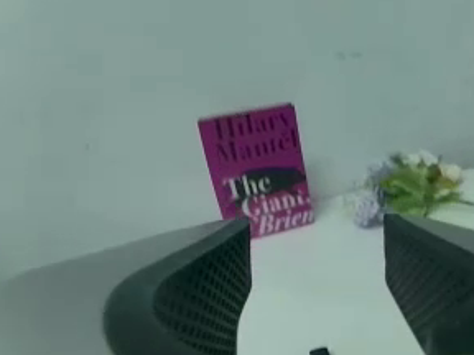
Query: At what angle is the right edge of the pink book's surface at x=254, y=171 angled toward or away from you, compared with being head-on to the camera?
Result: 4° away.
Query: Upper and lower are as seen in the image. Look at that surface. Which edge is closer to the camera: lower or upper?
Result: Upper.
